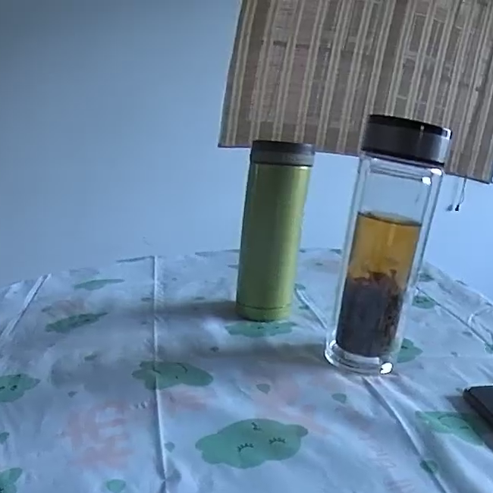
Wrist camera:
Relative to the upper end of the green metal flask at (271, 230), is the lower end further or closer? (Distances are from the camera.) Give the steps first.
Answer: Ends: lower (263, 321); upper (283, 141)
Axis, upper to lower (right, down, forward): x=-0.05, y=0.97, z=0.23
Result: further
